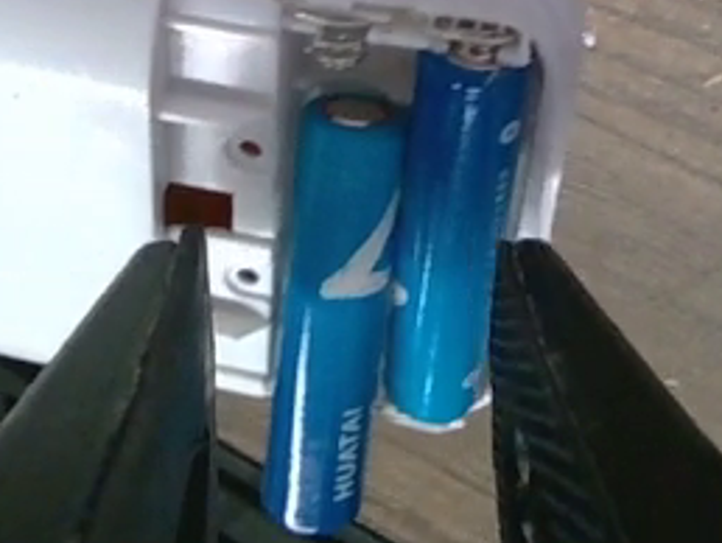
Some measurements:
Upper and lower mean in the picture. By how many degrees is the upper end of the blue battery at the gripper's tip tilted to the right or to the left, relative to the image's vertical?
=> to the right by 7 deg
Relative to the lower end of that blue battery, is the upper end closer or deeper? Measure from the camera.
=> closer
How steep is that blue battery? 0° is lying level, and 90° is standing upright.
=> 8 deg
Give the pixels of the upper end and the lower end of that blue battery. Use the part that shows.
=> <357, 94> and <306, 533>
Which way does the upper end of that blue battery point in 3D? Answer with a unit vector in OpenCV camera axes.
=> (0.11, -0.85, -0.52)
